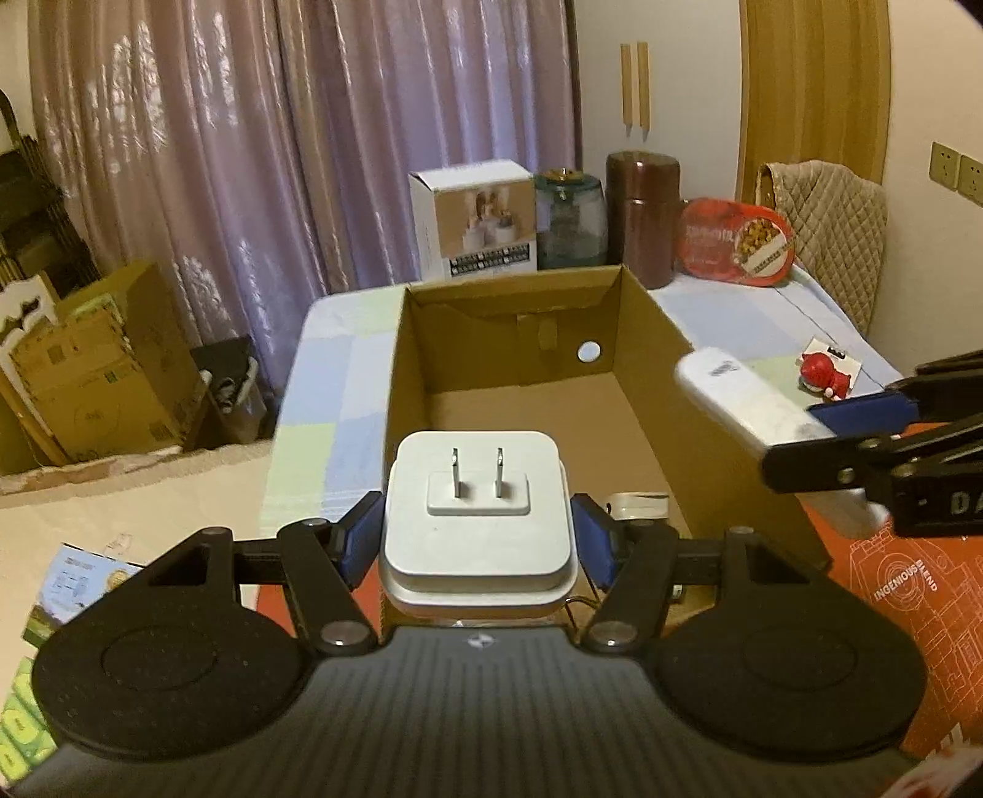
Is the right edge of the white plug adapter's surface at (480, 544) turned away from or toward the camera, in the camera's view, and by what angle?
Away by 1°.
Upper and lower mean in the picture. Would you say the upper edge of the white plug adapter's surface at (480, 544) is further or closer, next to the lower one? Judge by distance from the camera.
Further.
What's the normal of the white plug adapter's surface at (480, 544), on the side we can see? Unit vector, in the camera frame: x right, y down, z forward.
x=0.02, y=-0.75, z=-0.66
